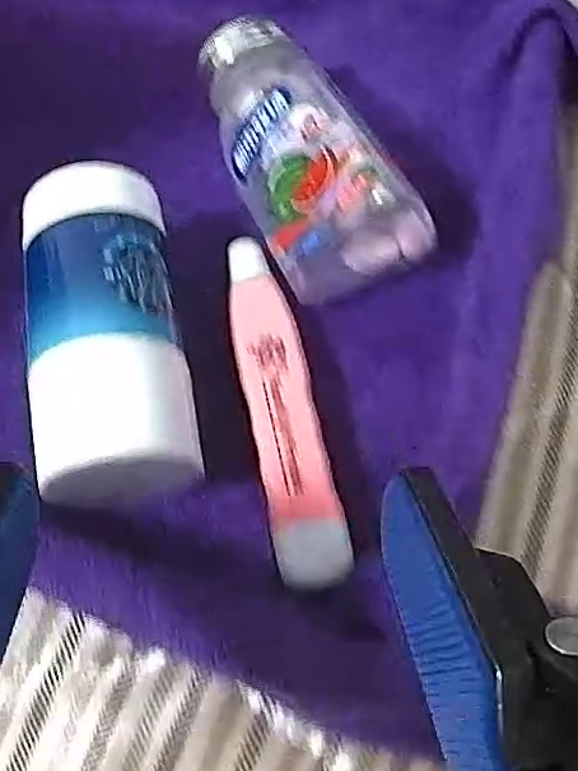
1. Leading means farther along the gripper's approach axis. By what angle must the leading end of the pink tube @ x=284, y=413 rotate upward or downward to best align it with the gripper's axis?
turn it down by 41°
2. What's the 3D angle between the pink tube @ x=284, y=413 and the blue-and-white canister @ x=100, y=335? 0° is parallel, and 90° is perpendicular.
4°
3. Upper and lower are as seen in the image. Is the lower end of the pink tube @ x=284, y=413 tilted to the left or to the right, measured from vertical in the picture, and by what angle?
right by 13°
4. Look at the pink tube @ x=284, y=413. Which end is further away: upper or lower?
upper
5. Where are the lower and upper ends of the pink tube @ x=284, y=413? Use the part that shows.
x=323, y=587 and x=243, y=237
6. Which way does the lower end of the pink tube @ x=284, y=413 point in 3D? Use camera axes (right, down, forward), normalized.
[0.21, 0.88, -0.42]
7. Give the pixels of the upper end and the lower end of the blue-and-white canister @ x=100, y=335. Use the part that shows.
x=74, y=164 and x=129, y=505
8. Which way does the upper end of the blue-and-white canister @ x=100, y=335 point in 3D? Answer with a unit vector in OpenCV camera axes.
[-0.26, -0.89, 0.38]
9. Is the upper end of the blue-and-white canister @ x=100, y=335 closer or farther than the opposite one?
farther
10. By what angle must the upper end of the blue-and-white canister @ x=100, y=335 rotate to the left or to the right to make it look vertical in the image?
turn it right by 9°
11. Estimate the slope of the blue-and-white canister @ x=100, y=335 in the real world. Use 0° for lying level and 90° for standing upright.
2°
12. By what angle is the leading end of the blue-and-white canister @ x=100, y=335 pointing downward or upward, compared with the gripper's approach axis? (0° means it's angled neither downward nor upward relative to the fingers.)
up by 43°
